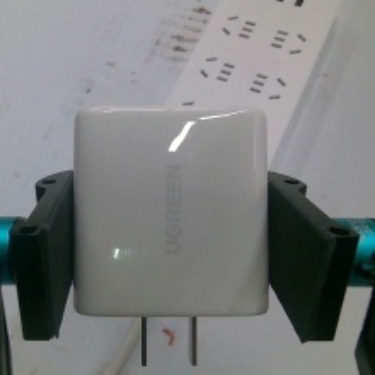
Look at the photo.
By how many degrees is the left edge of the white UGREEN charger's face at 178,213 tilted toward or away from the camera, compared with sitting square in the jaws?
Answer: 1° away
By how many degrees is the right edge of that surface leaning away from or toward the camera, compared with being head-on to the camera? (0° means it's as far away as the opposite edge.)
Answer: 6° away
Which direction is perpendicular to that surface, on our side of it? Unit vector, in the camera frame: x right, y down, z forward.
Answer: [0.13, -0.09, -0.99]
